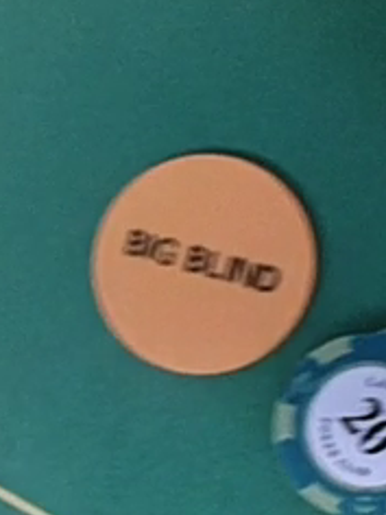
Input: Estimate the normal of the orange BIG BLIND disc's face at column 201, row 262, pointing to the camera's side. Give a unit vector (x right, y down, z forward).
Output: x=-0.13, y=-0.13, z=-0.98
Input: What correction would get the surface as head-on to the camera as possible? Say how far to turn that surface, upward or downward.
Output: Turn it 7° downward.
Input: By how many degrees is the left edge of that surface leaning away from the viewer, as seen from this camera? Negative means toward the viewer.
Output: 7
